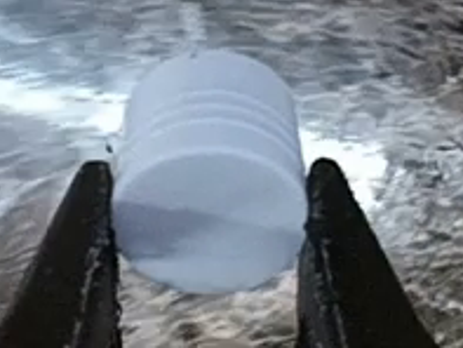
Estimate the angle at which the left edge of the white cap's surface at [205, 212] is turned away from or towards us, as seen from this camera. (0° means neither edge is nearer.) 2° away from us
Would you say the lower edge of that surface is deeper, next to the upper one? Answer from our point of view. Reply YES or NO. YES
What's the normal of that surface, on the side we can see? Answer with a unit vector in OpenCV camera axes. [0.00, 0.55, -0.84]
